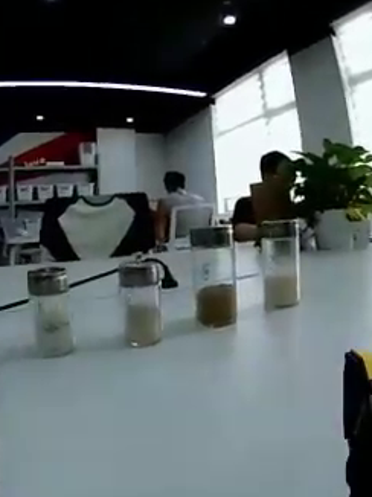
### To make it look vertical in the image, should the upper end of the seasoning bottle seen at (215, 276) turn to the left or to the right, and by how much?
Turn it 3° to the right.

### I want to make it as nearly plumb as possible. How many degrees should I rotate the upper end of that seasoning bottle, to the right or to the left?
0°.

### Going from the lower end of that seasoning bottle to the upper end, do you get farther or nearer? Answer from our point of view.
Nearer.

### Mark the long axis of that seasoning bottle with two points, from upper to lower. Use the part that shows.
(212, 226) and (217, 326)

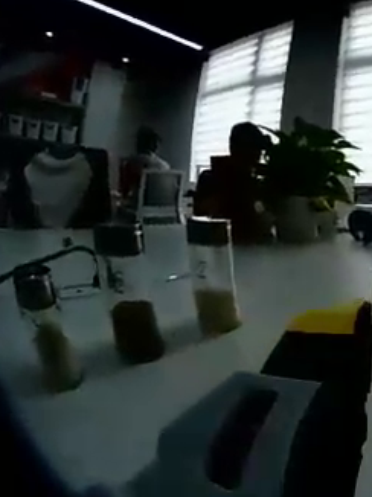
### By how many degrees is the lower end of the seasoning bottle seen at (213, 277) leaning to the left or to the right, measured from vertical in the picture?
6° to the right.

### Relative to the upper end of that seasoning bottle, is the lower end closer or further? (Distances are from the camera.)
Further.

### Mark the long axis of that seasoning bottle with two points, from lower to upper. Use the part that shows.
(222, 335) and (209, 217)

